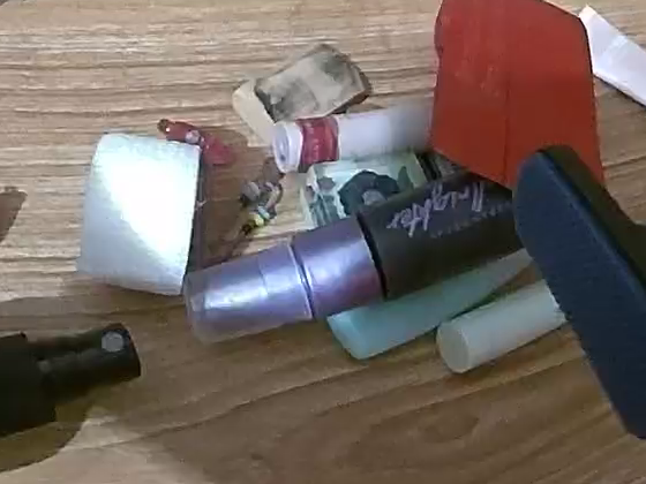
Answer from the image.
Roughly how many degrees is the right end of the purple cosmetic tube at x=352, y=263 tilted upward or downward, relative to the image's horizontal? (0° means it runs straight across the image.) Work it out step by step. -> Ends: right x=513, y=200; left x=186, y=313
Result: 19° up.
